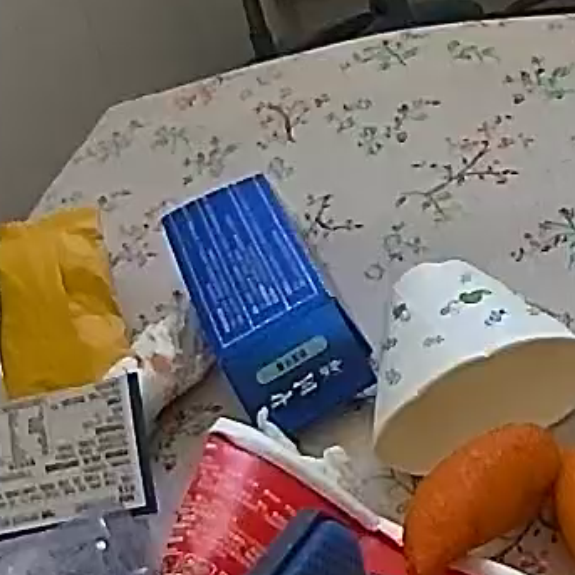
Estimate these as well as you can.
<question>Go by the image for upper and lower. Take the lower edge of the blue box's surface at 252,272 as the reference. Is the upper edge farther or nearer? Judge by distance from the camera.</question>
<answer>farther</answer>
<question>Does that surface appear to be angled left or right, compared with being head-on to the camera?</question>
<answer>left</answer>
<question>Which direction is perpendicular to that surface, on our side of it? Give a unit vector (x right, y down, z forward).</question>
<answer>x=-0.36, y=-0.68, z=-0.64</answer>
